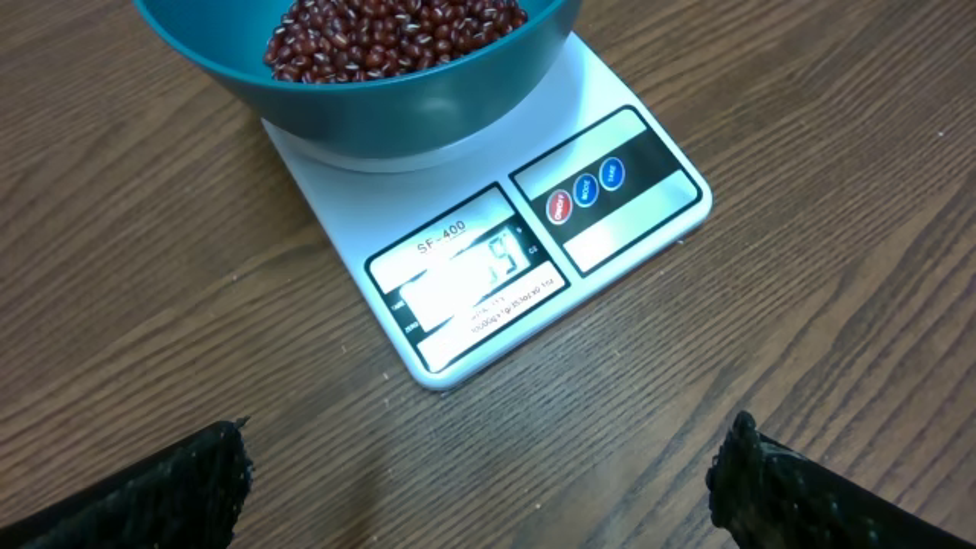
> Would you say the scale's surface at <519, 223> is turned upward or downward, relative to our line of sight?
up
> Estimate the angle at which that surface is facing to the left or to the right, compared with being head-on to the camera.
right by 3°
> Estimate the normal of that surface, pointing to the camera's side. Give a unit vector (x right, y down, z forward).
(0.00, -0.28, -0.96)
